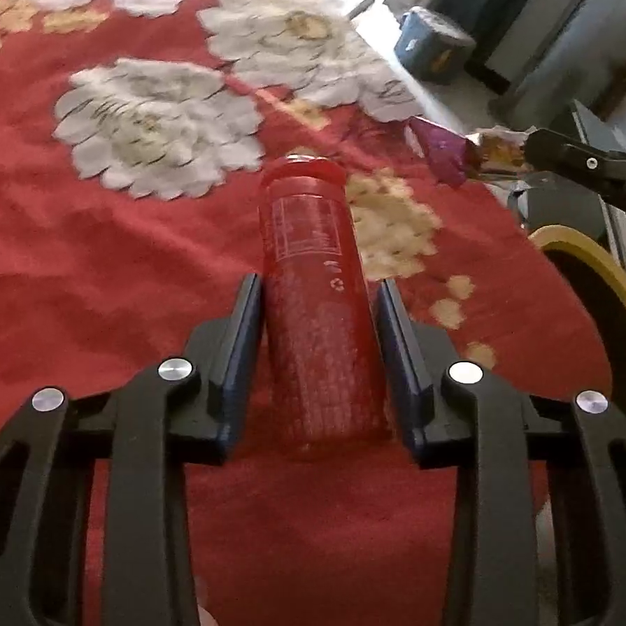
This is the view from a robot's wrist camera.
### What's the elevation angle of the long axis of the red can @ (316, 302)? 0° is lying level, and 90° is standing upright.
2 deg

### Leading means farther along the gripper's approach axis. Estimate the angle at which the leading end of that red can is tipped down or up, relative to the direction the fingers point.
31 deg up

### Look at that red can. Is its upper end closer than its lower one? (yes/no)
no

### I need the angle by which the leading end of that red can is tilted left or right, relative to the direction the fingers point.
7 deg left

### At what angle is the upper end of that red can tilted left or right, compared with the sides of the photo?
7 deg left

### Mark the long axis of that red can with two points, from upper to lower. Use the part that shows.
(300, 155) and (334, 447)

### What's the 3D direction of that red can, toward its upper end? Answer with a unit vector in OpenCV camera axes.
x=-0.10, y=-0.89, z=0.45

